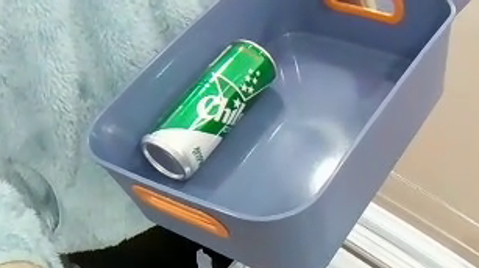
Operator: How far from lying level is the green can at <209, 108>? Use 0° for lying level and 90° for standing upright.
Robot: 0 degrees
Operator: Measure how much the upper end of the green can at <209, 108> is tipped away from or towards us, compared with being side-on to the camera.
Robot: 28 degrees away
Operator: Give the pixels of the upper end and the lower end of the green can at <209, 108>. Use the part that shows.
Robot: <263, 47> and <157, 169>
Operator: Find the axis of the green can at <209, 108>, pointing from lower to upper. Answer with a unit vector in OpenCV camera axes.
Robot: x=0.55, y=-0.70, z=0.46
